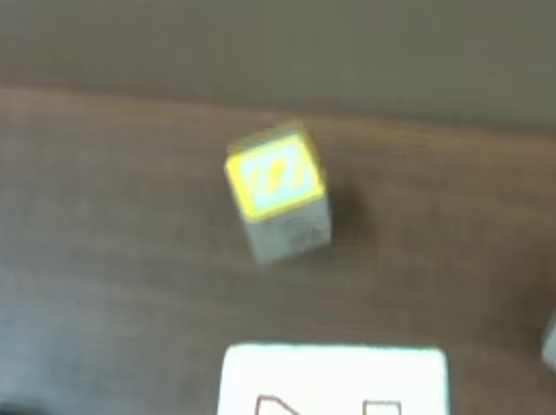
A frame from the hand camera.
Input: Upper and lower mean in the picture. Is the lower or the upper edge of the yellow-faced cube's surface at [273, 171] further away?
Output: the upper edge
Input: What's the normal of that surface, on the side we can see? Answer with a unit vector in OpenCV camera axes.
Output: [-0.15, -0.53, -0.83]
